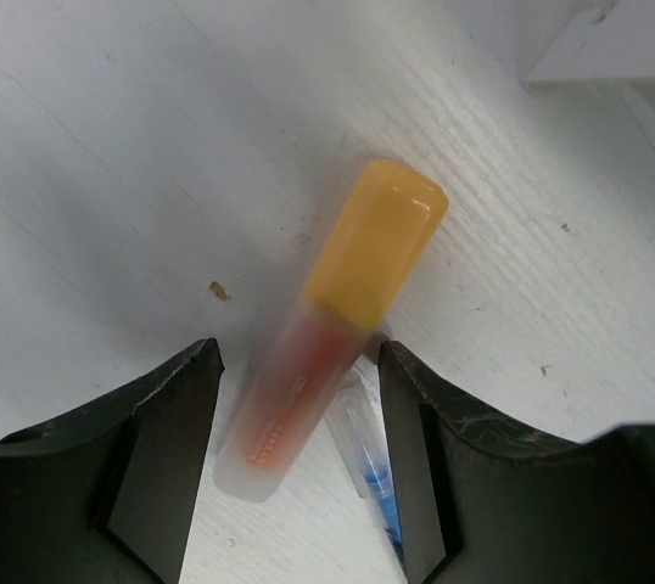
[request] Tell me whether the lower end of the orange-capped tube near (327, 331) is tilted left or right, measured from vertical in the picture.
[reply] left
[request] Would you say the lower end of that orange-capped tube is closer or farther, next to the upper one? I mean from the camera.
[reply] farther
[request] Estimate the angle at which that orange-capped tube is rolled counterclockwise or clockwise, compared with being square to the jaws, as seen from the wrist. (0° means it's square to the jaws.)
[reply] clockwise by 28 degrees
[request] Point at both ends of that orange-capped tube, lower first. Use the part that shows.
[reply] (235, 497) and (416, 170)
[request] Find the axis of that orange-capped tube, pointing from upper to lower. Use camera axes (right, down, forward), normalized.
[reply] (-0.44, 0.82, 0.37)
